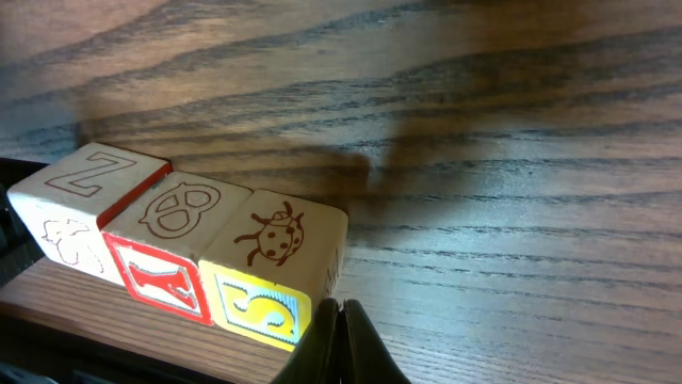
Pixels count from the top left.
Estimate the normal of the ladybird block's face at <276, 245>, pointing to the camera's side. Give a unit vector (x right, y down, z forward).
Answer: x=0.09, y=-0.78, z=-0.62
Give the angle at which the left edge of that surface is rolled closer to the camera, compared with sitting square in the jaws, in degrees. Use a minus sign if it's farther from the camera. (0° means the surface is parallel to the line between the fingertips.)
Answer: 5
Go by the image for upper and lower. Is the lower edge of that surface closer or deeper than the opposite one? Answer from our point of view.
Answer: Closer.
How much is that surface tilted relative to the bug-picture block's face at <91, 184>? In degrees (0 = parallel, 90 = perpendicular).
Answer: 1°.
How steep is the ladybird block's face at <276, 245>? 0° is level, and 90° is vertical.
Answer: 90°.
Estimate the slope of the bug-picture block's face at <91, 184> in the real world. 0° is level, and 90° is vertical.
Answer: 90°.
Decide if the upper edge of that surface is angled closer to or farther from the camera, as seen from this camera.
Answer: Farther.
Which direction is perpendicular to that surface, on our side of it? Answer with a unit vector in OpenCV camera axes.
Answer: x=0.07, y=-0.78, z=-0.62
